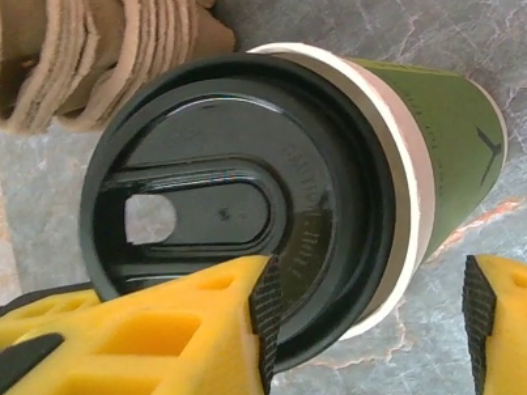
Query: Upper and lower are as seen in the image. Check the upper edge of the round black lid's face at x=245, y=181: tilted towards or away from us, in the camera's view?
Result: Towards us.
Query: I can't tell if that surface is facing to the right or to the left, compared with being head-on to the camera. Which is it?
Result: To the left.
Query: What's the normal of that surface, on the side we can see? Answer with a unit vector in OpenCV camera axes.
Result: x=-0.50, y=0.20, z=-0.84
